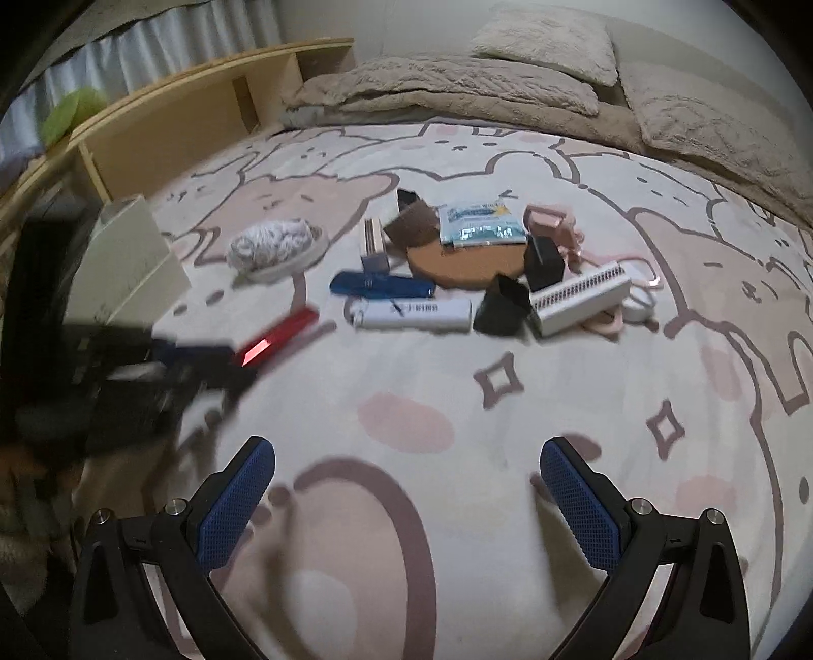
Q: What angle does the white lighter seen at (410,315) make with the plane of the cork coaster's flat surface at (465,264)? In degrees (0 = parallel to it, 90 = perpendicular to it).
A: 2°
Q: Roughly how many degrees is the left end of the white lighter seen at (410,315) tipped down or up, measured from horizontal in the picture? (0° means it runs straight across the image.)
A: 1° down
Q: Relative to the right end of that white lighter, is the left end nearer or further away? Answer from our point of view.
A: further away
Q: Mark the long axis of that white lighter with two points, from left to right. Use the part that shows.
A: (349,316) and (471,315)
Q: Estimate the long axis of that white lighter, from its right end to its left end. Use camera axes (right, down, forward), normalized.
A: [-0.97, 0.00, 0.25]
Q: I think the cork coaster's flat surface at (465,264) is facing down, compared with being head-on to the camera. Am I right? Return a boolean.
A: false
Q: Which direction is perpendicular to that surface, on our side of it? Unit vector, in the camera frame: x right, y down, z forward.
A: [-0.16, -0.68, -0.72]
